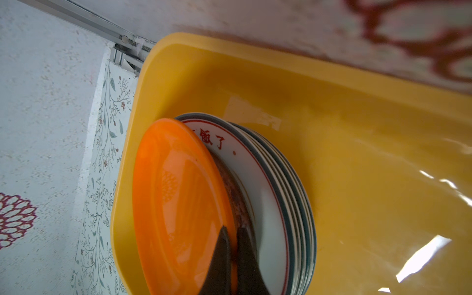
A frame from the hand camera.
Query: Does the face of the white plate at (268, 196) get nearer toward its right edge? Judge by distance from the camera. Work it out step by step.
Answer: Normal (right, down, forward): (-0.49, 0.04, -0.87)
Result: yep
